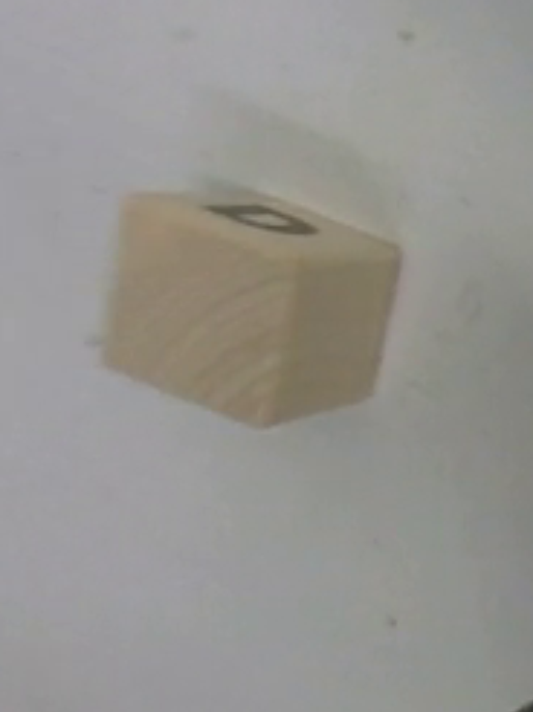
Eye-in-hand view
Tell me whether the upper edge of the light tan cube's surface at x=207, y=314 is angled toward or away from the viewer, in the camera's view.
toward the viewer

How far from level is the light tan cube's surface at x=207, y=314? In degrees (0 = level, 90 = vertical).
2°

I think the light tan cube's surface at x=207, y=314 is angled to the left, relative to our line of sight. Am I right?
yes

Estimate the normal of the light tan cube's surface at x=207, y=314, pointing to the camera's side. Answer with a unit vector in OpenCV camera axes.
x=-0.57, y=0.16, z=-0.81

